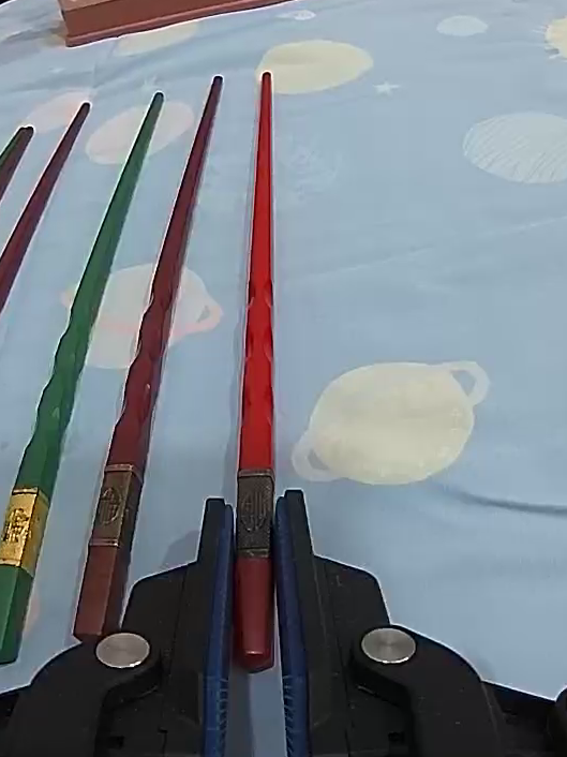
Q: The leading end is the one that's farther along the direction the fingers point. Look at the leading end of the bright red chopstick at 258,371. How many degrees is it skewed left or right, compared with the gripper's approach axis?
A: right by 1°
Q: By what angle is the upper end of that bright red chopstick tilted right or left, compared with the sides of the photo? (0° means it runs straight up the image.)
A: right by 1°
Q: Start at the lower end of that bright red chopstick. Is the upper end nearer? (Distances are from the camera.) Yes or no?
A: no
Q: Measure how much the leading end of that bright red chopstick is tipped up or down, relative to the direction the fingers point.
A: up by 32°
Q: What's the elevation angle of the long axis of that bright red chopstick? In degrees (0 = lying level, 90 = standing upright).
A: 1°
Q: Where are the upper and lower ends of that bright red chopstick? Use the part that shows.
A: 265,72 and 250,670
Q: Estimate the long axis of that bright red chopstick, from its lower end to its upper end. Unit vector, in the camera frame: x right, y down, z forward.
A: [-0.01, -0.75, 0.67]
